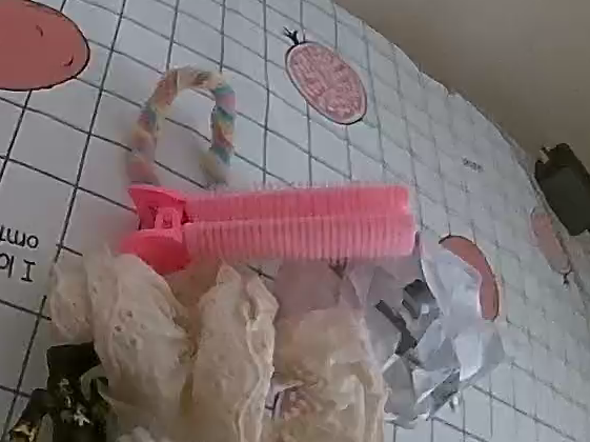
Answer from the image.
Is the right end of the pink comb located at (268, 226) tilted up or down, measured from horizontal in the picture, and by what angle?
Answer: up by 1°
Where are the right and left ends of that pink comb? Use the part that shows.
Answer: (415, 224) and (120, 231)
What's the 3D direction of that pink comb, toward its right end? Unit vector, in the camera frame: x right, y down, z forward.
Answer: [1.00, -0.03, 0.02]
